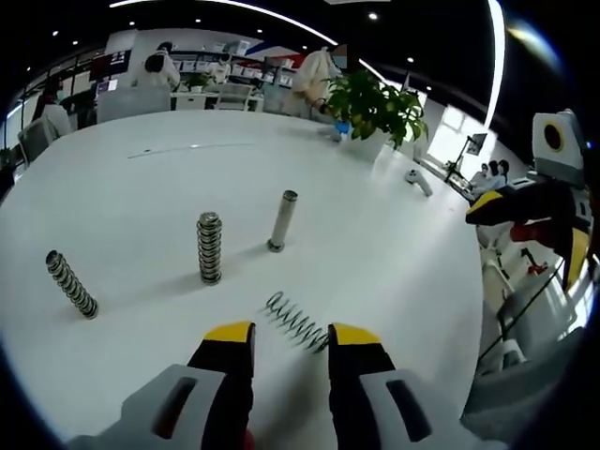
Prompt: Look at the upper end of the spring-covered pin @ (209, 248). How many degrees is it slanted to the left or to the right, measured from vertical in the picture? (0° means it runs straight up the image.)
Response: 0 deg

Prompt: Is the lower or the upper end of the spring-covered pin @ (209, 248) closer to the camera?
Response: upper

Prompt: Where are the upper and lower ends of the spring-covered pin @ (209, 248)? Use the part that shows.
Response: (210, 212) and (210, 284)

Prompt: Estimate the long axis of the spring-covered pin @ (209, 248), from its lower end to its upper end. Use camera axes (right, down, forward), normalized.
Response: (0.30, -0.78, -0.55)

